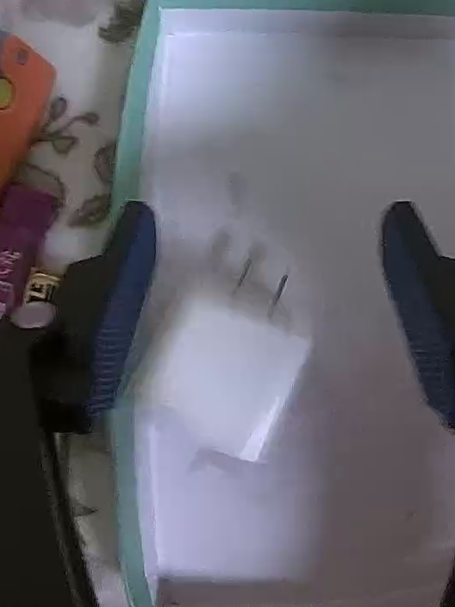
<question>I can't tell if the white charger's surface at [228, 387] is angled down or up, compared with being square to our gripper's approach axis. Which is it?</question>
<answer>Up.</answer>
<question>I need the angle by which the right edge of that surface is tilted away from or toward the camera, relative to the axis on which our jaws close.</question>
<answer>3 degrees away.</answer>
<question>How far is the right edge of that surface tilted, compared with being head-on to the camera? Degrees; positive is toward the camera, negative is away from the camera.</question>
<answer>0</answer>
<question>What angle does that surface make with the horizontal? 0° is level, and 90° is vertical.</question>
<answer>2 degrees.</answer>
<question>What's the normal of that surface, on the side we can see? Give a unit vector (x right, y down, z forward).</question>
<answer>x=0.00, y=-0.02, z=-1.00</answer>
